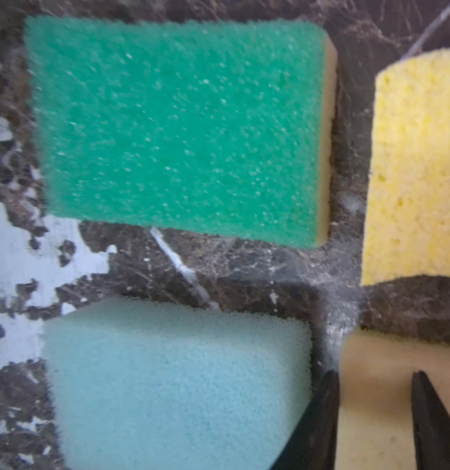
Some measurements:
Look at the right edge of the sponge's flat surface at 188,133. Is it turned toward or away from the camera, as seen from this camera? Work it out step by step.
Normal (right, down, forward): [-0.59, 0.16, -0.79]
Result: toward
